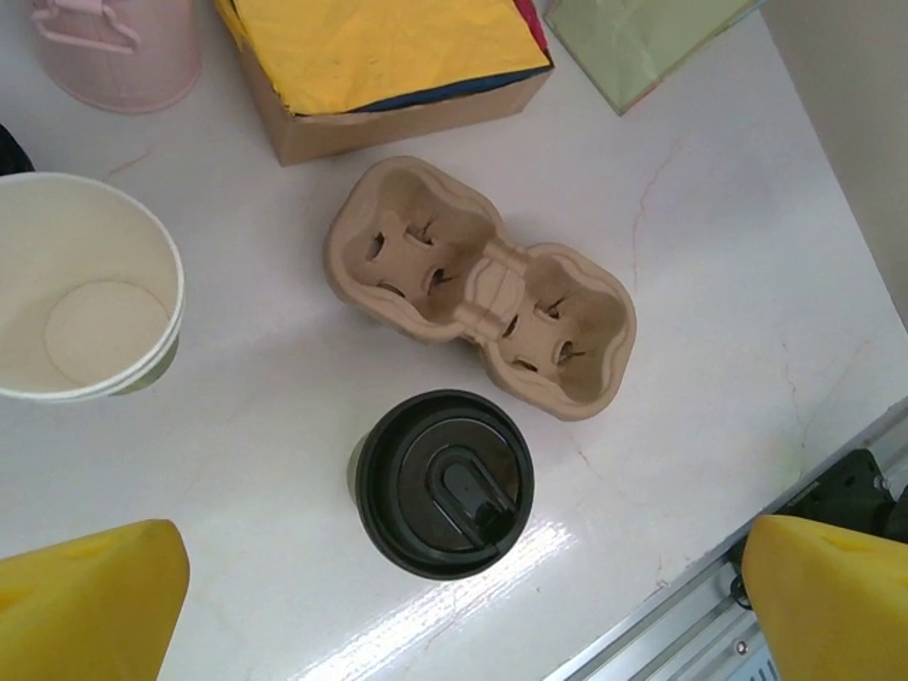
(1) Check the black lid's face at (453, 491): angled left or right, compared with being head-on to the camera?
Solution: Right.
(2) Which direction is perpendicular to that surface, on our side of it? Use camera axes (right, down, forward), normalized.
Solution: x=0.36, y=-0.21, z=-0.91
